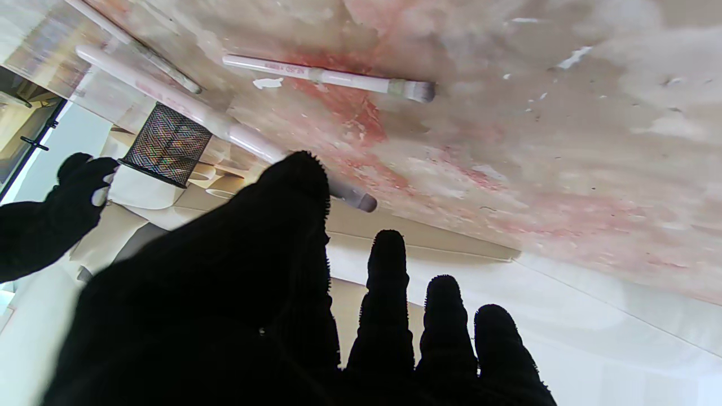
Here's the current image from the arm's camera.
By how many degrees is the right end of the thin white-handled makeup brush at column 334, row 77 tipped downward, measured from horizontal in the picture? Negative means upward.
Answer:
9
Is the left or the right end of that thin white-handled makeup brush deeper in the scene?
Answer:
Left
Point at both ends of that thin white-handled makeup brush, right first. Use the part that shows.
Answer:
column 435, row 94 and column 223, row 59
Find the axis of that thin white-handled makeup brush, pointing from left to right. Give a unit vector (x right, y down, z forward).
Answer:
[0.89, 0.28, -0.36]
